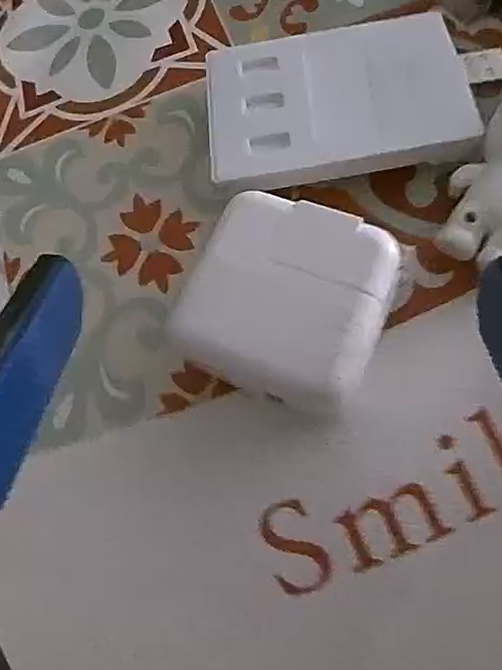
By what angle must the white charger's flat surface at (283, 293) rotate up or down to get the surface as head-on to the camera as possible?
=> turn it 18° down
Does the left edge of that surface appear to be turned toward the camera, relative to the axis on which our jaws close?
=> no
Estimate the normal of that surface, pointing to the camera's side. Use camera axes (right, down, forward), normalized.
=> x=-0.17, y=-0.24, z=-0.96
